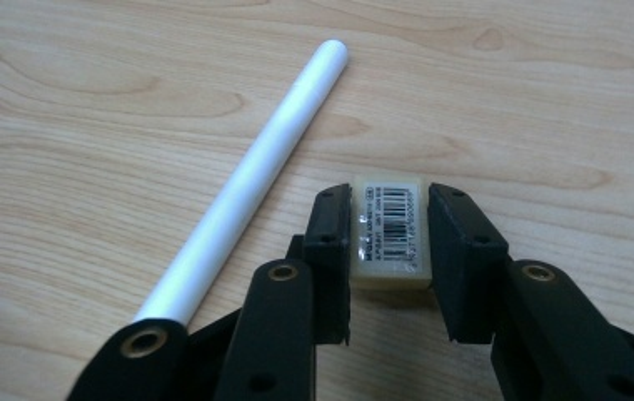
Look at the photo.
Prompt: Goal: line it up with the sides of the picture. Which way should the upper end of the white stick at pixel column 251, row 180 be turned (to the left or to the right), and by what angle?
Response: Turn it left by 33 deg

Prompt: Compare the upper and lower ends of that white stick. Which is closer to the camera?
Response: Lower

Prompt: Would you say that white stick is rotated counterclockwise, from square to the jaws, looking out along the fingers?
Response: Nope

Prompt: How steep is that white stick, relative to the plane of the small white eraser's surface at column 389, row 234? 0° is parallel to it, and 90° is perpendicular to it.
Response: 1 deg

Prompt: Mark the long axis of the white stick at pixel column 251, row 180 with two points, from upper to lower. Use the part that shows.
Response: column 341, row 42 and column 154, row 330

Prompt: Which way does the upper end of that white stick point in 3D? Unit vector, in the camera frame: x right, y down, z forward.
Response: [0.44, -0.82, 0.37]

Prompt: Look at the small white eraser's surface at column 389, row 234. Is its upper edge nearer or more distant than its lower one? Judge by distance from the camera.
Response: More distant

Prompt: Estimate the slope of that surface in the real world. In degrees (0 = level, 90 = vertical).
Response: 5 deg

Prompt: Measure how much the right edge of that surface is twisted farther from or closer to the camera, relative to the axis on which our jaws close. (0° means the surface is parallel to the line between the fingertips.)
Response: Farther by 1 deg

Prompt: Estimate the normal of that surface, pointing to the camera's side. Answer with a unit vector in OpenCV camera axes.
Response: [-0.06, -0.45, -0.89]

